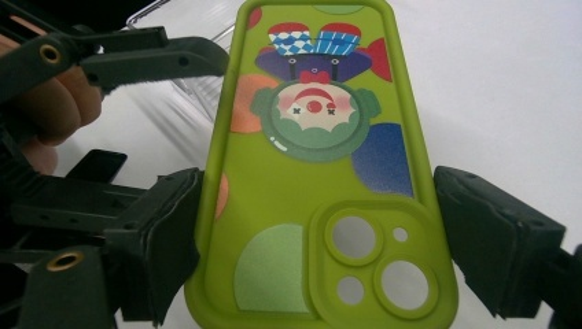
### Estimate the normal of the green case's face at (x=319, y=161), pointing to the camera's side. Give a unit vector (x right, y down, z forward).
[-0.04, -0.46, -0.89]

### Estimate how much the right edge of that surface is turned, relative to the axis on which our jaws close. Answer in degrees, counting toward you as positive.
3

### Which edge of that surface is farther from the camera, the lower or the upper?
The upper edge

